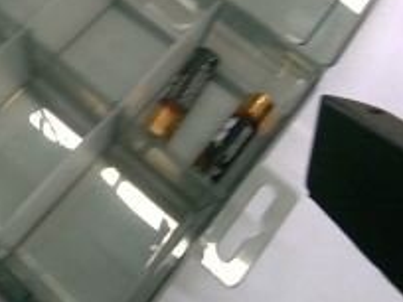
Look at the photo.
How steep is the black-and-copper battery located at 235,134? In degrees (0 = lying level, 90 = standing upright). 0 degrees.
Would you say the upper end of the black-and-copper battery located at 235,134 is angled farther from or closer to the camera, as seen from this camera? Farther.
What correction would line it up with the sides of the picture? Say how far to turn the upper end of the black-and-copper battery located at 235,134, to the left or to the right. Turn it left by 38 degrees.
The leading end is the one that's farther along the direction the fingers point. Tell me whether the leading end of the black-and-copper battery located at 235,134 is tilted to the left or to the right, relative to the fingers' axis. Right.
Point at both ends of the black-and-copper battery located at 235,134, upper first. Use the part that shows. 267,93 and 203,174
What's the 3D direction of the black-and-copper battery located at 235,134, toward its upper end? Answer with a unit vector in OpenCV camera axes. [0.58, -0.73, 0.35]
